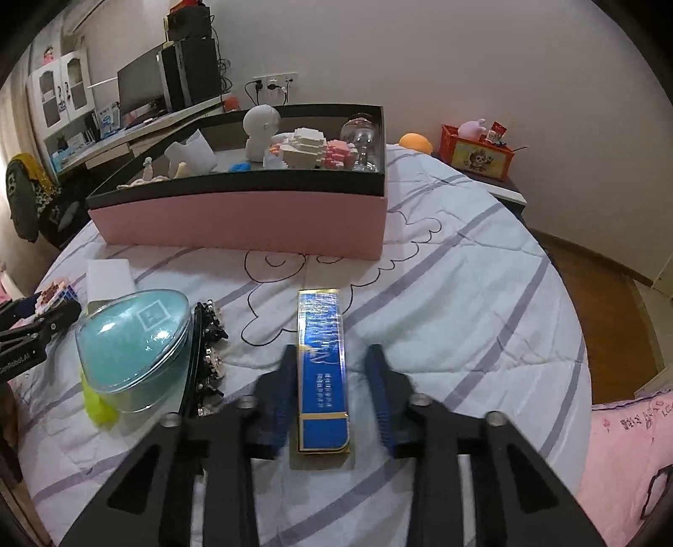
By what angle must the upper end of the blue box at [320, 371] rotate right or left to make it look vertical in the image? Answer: turn it right by 3 degrees
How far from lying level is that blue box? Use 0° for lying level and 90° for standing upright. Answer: 0 degrees
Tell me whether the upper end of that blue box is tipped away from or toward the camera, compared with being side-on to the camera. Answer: away
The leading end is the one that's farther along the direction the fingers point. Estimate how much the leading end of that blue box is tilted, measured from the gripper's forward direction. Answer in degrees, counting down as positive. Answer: -34
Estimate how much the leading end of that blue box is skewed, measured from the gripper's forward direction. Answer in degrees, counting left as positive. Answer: 5
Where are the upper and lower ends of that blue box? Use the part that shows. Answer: [316, 289] and [326, 453]
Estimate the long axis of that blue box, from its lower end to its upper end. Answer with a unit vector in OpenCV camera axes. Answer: x=-0.09, y=-0.71, z=0.70
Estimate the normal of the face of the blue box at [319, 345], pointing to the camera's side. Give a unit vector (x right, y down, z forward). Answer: x=0.03, y=-0.71, z=-0.70
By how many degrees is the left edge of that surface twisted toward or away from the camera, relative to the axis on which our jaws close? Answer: 0 degrees
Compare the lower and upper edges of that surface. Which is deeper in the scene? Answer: upper
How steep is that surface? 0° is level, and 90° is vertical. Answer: 3 degrees
